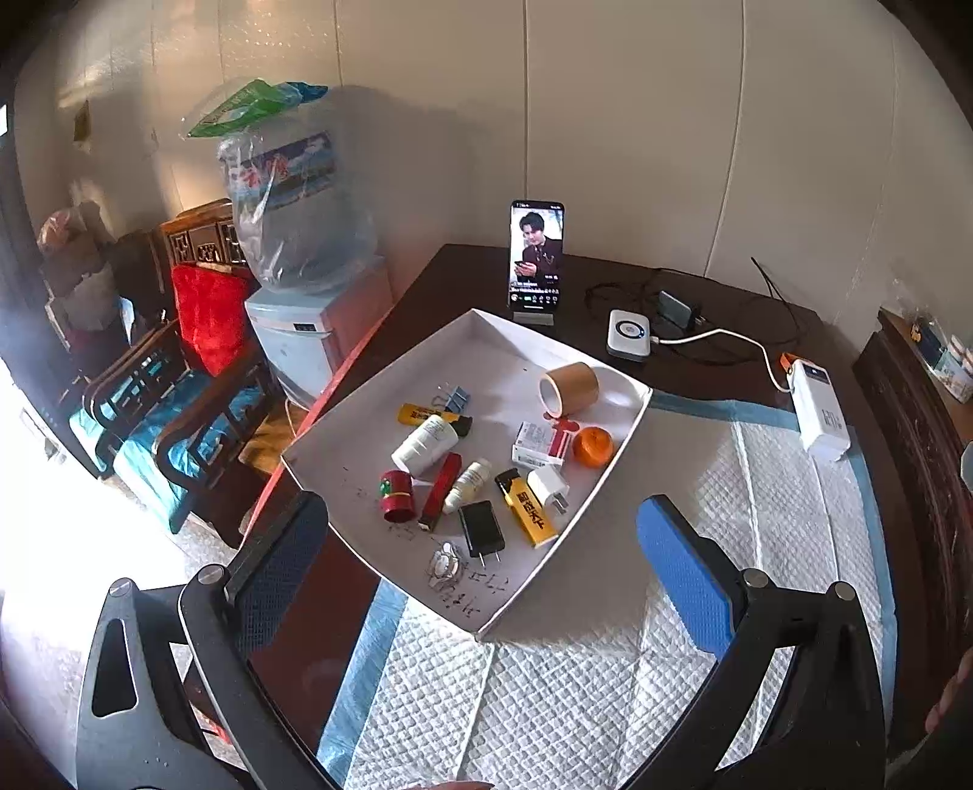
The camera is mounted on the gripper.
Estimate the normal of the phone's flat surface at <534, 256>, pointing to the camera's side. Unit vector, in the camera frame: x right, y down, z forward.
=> (-0.11, 0.30, -0.95)
